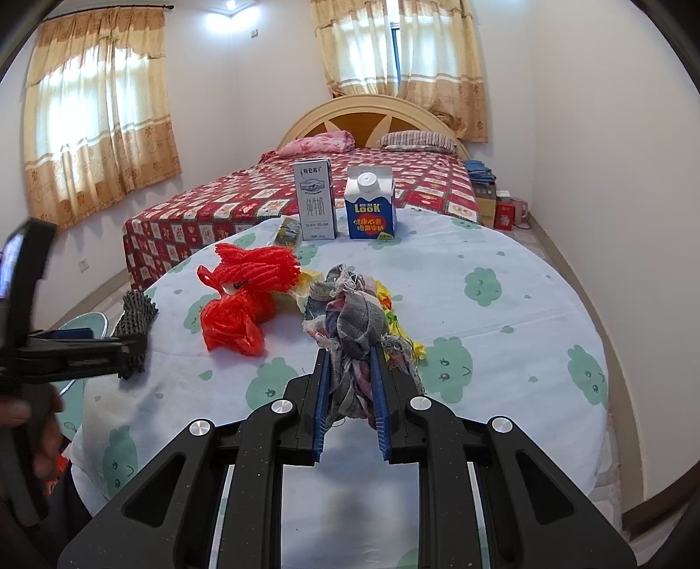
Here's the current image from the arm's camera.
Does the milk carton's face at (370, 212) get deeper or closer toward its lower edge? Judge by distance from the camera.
Deeper.
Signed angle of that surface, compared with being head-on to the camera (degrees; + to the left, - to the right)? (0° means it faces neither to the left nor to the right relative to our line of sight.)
8
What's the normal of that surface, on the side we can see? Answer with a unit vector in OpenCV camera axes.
(-0.19, 0.59, -0.78)
